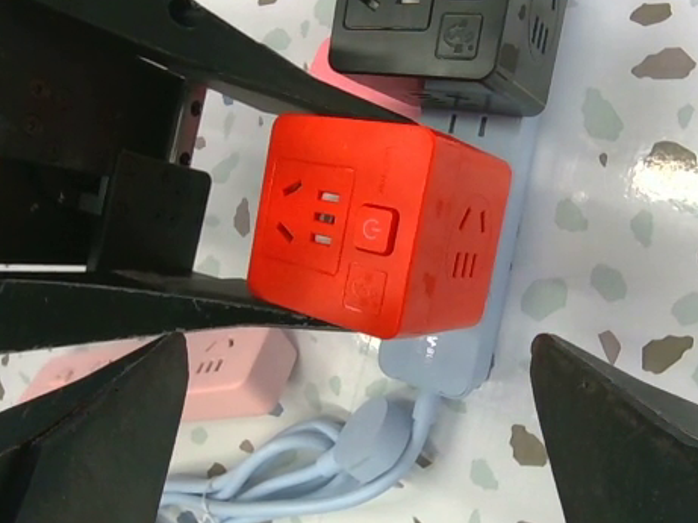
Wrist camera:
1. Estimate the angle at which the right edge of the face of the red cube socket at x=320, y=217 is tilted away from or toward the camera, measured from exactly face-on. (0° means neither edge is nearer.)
38° toward
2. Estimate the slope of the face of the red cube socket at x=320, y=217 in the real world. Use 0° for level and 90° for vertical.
4°
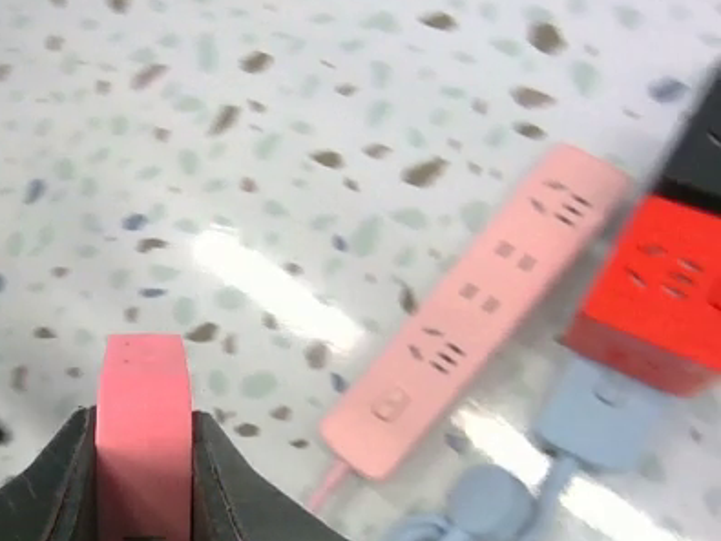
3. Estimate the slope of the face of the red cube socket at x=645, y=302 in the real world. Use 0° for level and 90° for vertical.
1°
